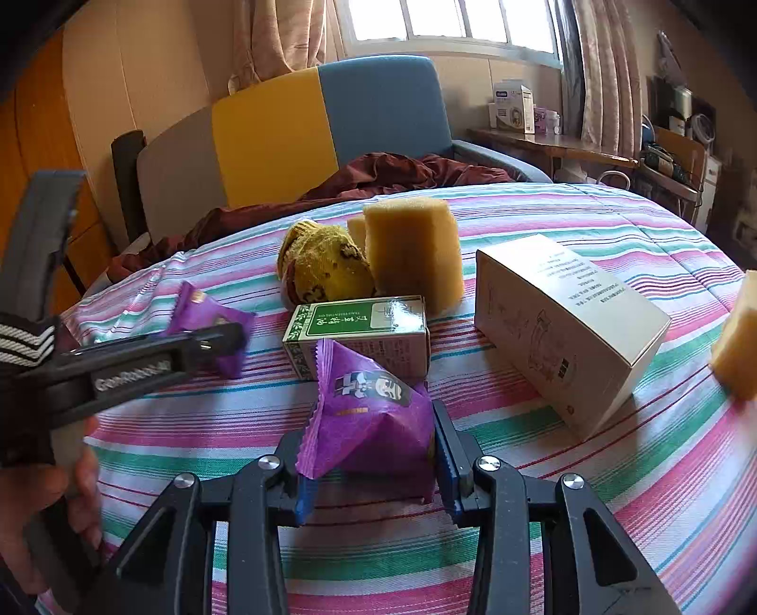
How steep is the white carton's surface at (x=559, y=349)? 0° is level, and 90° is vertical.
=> 89 degrees
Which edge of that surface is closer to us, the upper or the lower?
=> upper
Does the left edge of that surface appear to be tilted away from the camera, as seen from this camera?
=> yes
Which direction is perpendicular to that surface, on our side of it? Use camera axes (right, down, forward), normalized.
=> (-0.92, 0.32, -0.22)
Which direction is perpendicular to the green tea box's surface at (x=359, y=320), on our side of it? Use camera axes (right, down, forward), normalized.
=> (-0.13, -0.79, -0.60)
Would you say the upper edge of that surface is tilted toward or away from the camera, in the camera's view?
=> away
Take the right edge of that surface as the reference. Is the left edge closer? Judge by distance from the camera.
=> no
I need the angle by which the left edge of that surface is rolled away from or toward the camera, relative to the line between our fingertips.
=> away by 8 degrees
